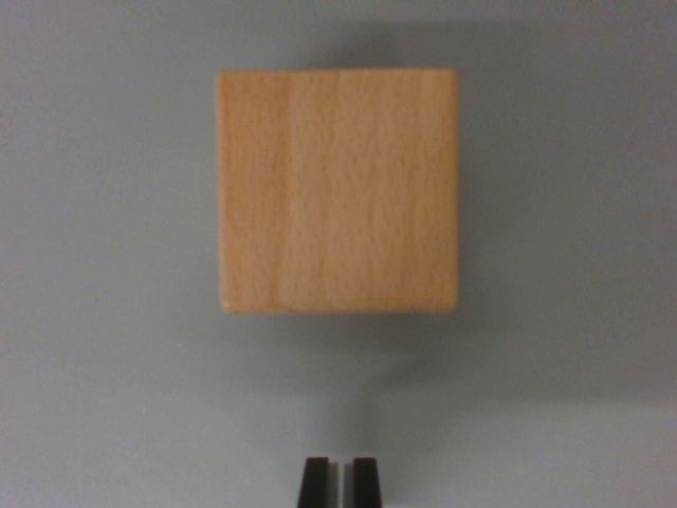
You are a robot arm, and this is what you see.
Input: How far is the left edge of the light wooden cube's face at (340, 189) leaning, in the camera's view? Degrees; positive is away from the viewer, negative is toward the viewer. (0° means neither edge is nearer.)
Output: 0
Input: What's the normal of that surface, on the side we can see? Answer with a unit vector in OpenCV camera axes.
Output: x=0.00, y=0.03, z=-1.00
